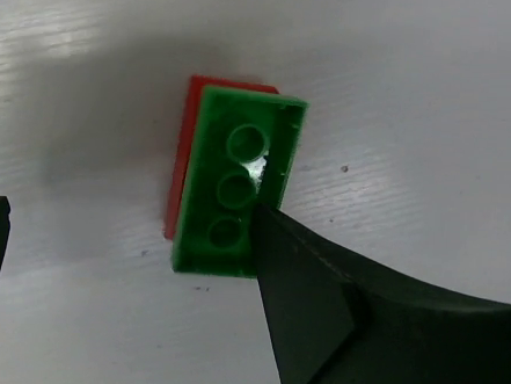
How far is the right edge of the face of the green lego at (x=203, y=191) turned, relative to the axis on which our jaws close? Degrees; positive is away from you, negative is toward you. 4
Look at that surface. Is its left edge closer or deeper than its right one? Closer.
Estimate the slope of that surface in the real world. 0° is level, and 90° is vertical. 1°.
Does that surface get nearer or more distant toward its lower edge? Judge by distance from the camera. More distant.
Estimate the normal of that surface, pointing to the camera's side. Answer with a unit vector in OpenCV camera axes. x=0.28, y=0.37, z=-0.89
